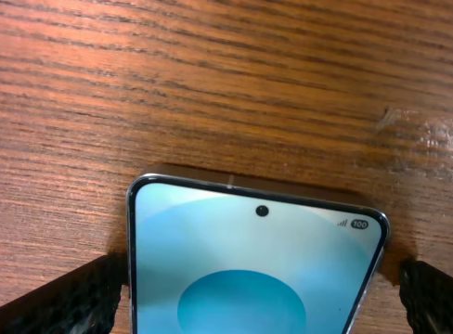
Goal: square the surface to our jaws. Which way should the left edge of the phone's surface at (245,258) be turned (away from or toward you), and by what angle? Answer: turn it away from me by 1 degree
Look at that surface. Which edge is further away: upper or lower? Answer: the lower edge
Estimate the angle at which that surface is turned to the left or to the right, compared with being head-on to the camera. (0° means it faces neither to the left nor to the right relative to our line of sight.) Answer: to the left by 3 degrees
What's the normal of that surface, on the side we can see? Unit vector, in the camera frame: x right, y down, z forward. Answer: [-0.11, 0.39, -0.92]
